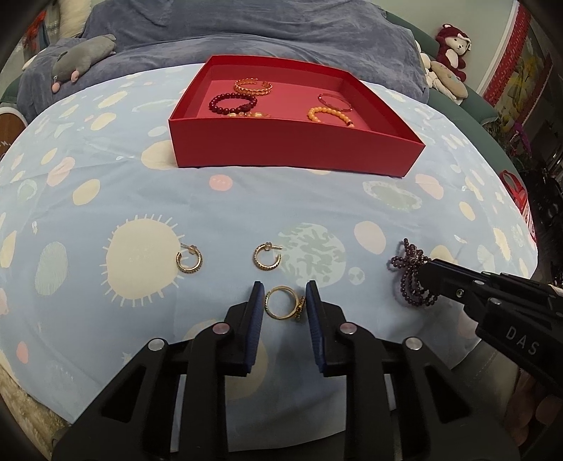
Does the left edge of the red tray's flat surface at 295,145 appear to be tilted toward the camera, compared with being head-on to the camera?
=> yes
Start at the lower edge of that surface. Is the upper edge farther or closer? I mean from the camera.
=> closer
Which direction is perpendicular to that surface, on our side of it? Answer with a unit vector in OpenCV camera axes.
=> [0.13, 0.85, -0.51]
